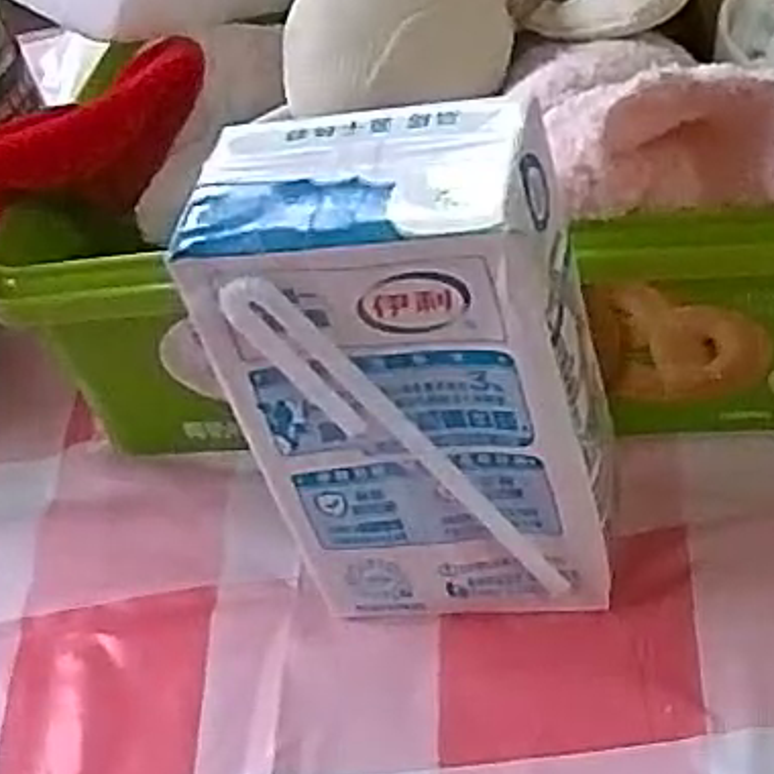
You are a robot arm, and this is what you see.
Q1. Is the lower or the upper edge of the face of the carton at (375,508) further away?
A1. The lower edge

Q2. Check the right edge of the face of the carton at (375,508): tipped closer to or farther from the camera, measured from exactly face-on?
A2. Closer to the camera

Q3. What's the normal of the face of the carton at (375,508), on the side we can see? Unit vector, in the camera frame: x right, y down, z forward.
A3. (-0.16, 0.70, -0.70)

